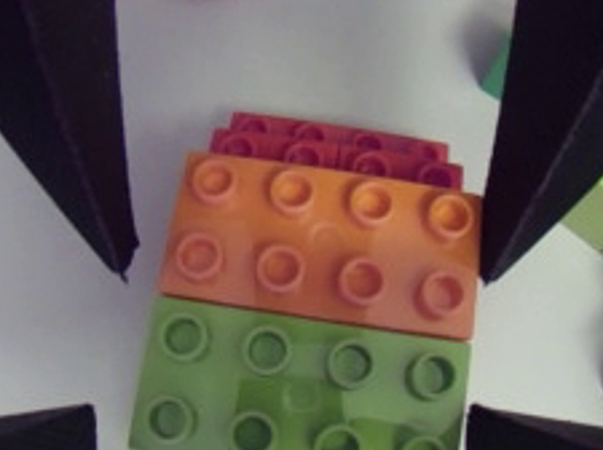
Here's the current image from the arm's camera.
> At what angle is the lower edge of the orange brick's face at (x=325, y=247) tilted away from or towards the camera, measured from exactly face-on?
Towards by 20 deg
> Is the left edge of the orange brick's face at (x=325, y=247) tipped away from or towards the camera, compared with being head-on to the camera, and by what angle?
Towards by 8 deg
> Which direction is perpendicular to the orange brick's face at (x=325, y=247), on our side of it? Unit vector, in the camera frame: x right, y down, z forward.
(0.09, -0.38, -0.92)
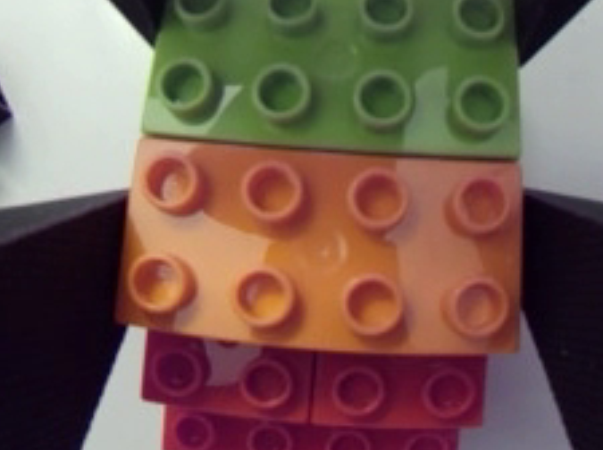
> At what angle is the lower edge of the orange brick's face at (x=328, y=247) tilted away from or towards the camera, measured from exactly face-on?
Towards by 5 deg
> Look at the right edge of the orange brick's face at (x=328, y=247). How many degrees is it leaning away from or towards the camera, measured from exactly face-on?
Towards by 2 deg
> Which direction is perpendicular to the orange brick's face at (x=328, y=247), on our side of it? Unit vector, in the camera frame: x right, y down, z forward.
(-0.07, -0.12, -0.99)
